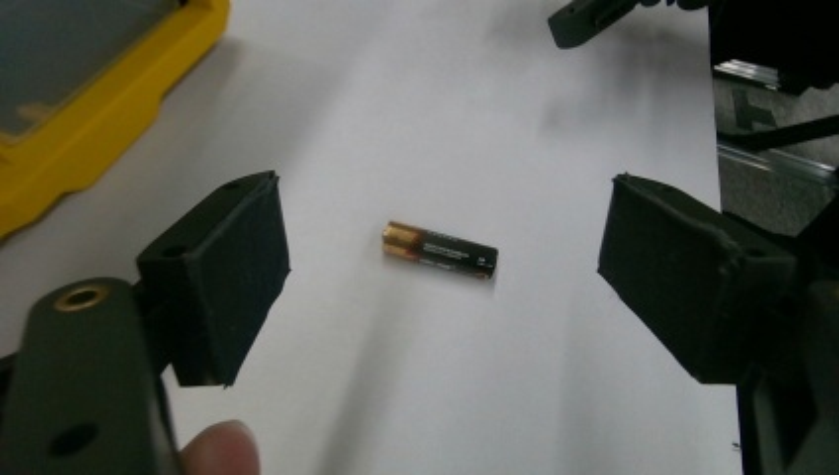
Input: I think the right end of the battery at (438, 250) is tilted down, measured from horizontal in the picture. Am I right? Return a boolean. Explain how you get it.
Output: Ends: right (496, 265); left (381, 236)
Result: true
